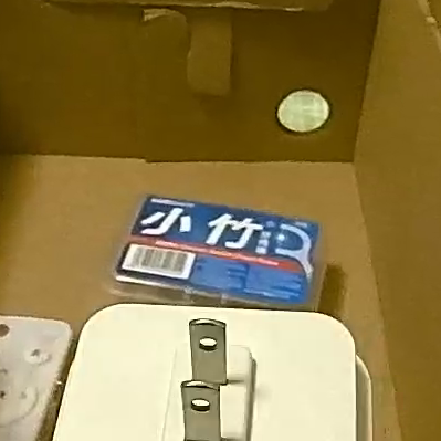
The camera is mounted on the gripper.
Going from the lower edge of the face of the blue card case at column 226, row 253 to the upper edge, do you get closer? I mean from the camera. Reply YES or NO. NO
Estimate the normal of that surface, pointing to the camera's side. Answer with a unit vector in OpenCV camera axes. x=0.02, y=-0.72, z=-0.69
